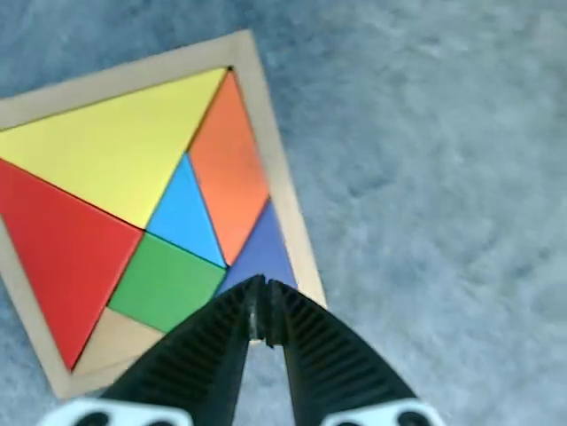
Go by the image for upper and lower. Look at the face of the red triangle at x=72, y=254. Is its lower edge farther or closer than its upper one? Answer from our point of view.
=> Farther.
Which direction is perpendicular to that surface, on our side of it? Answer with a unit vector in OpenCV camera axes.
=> (0.02, 0.19, -0.98)
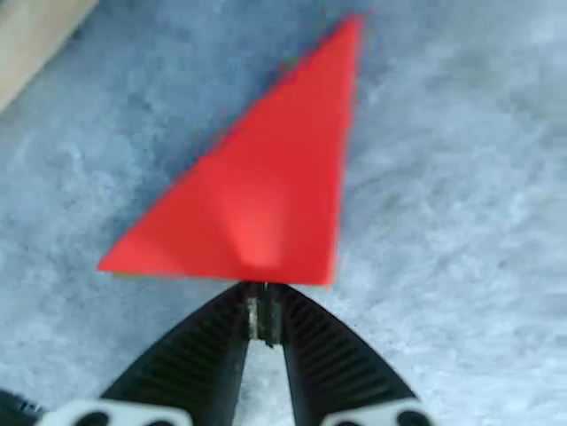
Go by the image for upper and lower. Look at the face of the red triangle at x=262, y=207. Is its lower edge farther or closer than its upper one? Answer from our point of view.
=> Farther.
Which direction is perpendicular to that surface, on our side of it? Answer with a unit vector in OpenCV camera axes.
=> (-0.14, 0.42, -0.90)
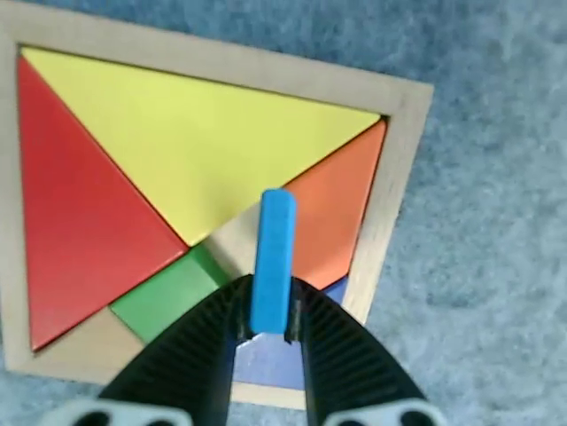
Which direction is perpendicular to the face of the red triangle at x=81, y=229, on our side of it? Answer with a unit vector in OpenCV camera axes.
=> (-0.02, 0.35, -0.94)
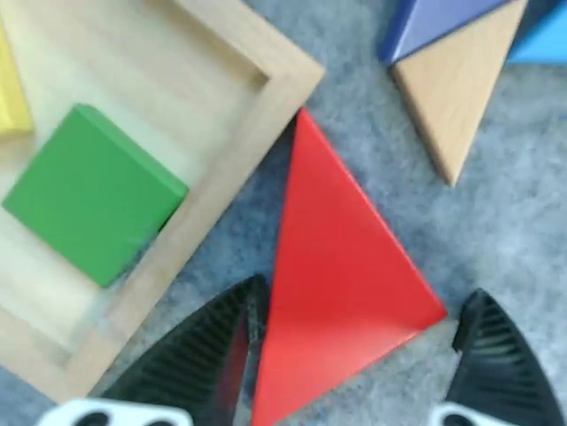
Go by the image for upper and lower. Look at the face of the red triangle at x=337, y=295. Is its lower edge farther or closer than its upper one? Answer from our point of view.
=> Farther.
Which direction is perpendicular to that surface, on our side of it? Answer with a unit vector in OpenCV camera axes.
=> (-0.09, 0.21, -0.97)
